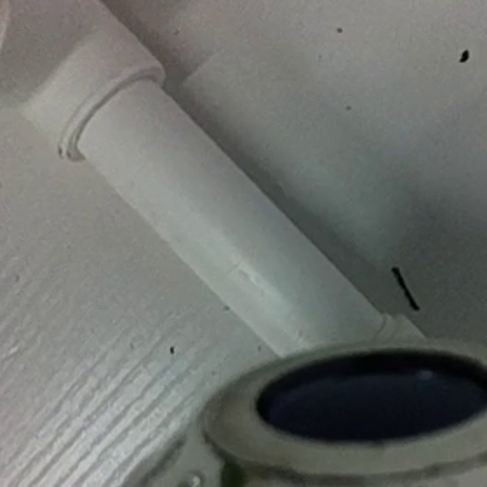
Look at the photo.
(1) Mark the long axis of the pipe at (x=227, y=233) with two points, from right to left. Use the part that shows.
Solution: (x=357, y=357) and (x=99, y=106)
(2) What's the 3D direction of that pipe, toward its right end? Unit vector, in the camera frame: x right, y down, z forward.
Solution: [0.72, 0.69, -0.02]
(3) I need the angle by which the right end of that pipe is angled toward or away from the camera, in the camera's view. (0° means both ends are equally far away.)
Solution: Toward by 3°
